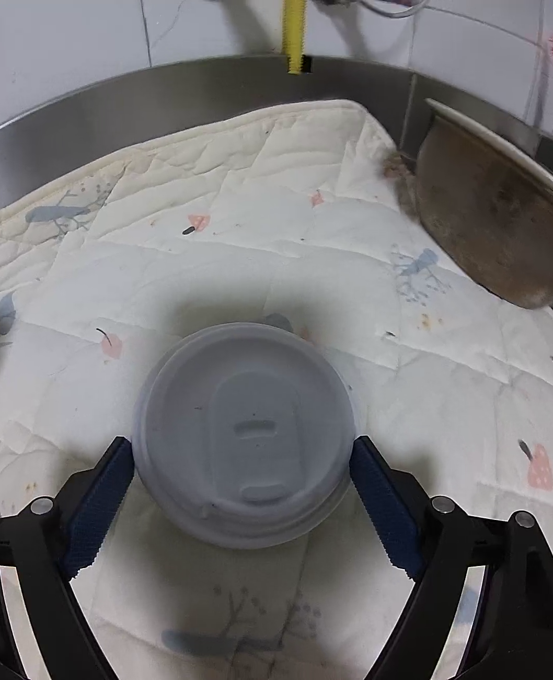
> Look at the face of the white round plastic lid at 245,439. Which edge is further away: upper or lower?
The upper edge
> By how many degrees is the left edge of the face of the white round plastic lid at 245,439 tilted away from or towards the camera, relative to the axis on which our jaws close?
Towards the camera by 2 degrees
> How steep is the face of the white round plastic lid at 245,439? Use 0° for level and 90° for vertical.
9 degrees
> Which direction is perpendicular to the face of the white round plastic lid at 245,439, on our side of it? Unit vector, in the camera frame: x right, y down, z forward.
[0.14, -0.45, -0.88]
